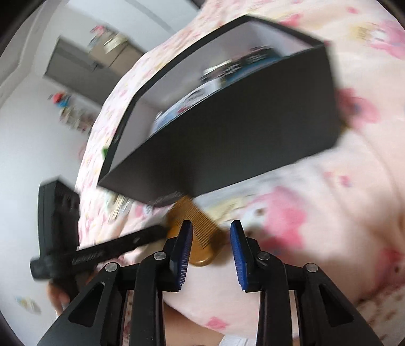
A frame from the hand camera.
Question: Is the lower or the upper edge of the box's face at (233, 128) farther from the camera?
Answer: The lower edge.

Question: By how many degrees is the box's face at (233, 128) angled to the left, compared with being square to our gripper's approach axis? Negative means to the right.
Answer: 1

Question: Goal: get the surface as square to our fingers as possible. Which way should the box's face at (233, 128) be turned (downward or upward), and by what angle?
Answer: Turn it upward by 42°.

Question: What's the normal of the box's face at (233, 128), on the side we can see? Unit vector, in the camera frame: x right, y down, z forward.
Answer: x=-0.05, y=0.80, z=-0.60

